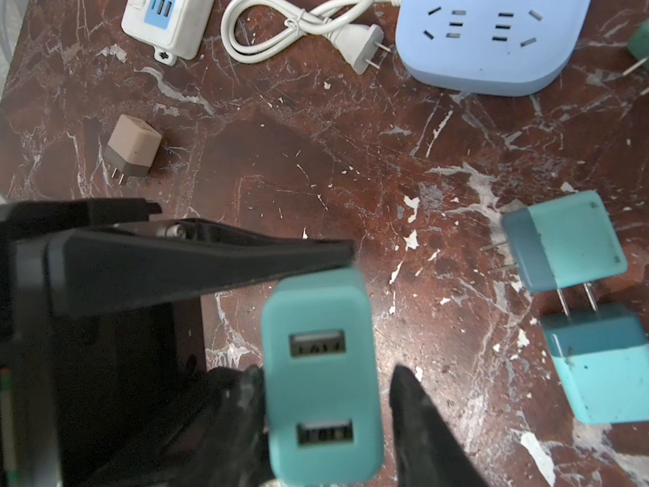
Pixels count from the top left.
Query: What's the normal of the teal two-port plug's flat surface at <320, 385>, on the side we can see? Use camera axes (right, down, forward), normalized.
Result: (-0.02, 0.08, -1.00)
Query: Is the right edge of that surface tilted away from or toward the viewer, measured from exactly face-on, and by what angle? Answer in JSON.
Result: {"direction": "toward", "degrees": 2}
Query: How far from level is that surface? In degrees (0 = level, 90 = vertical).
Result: 24°
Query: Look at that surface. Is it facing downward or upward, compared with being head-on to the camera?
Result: down
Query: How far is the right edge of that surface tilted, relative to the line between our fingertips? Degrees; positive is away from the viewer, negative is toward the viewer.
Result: -2
